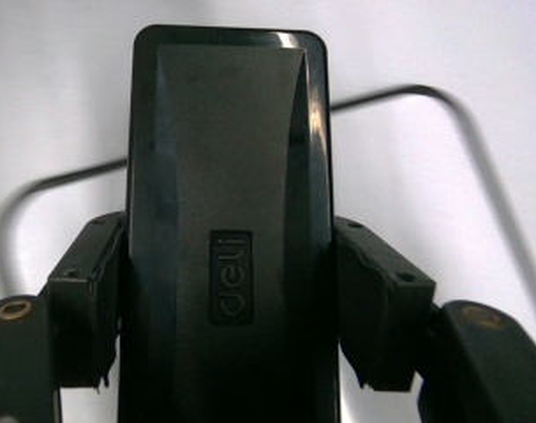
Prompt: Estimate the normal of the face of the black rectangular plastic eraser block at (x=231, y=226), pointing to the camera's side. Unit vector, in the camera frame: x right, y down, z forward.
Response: x=0.23, y=-0.12, z=-0.97

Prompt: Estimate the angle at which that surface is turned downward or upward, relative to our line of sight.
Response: upward by 5 degrees

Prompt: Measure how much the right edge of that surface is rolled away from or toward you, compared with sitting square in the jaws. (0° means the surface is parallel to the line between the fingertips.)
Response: 0 degrees

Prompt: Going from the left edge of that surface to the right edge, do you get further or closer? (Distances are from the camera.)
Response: further

